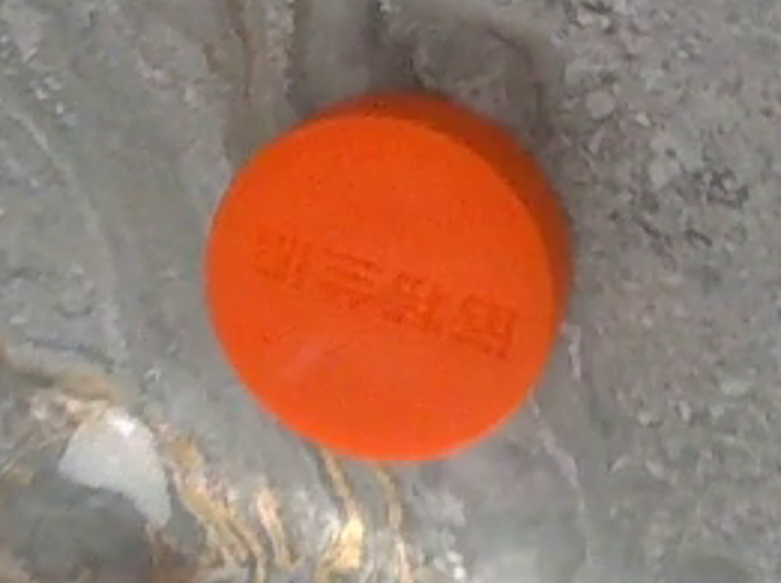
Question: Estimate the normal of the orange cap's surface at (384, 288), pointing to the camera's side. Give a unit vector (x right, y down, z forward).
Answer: x=-0.25, y=0.30, z=-0.92

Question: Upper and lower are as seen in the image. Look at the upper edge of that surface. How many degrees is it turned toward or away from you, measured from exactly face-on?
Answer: 18 degrees toward

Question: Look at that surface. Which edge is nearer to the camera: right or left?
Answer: right

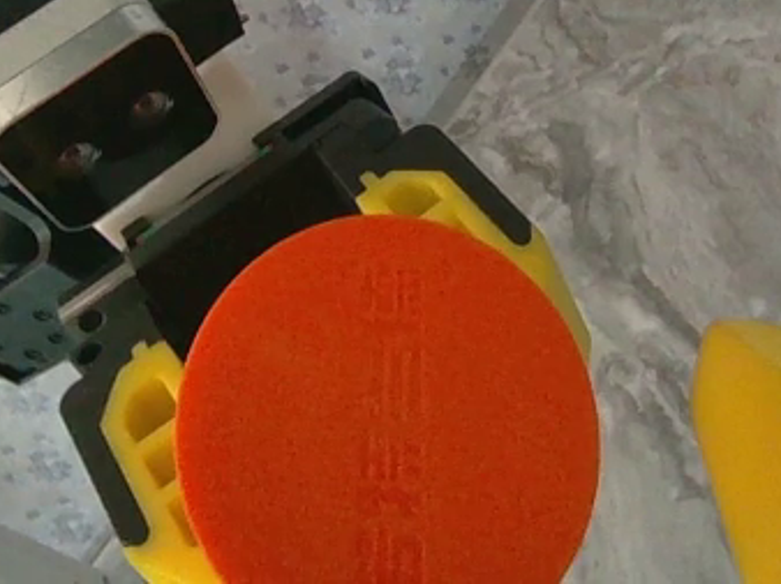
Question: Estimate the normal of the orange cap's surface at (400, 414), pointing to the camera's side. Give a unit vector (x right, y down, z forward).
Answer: x=0.05, y=-0.26, z=-0.96

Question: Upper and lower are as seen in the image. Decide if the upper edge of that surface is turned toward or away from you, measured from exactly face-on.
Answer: away

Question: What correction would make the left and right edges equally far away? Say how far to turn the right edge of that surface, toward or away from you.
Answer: turn it 3 degrees toward me

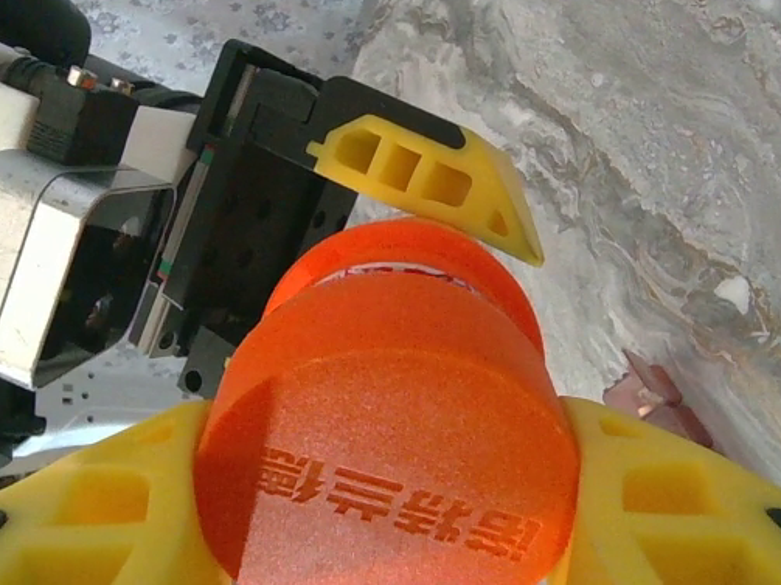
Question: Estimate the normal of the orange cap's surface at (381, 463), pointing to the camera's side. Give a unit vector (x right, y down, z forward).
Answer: x=0.01, y=0.41, z=-0.91

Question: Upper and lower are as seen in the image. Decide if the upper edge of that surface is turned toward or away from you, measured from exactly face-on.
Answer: toward

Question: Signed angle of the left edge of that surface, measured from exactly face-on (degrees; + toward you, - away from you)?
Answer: -1

